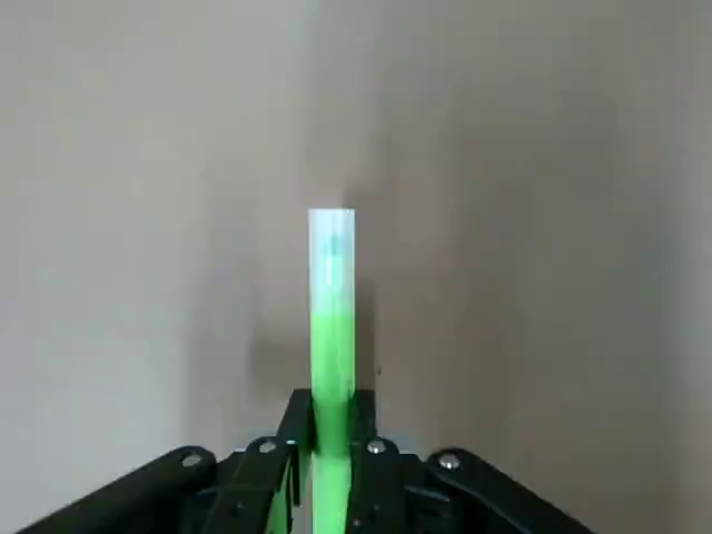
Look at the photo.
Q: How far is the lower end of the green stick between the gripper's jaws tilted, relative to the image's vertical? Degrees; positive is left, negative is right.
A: 0
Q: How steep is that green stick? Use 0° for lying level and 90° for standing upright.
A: 2°.
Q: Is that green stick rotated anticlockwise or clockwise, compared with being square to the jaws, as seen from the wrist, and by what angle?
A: 0°.
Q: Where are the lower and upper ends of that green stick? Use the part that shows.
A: (332, 533) and (331, 209)
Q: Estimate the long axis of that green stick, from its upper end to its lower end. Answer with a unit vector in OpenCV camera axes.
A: (0.00, 1.00, -0.02)
